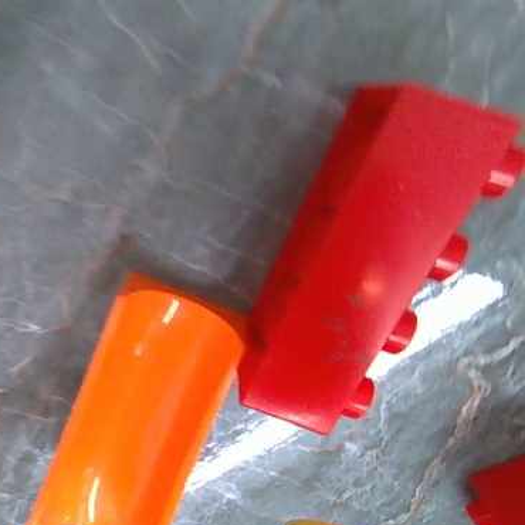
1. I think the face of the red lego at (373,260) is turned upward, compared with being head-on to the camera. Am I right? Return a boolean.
false
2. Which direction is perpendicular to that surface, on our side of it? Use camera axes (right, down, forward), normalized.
(0.07, 0.28, -0.96)
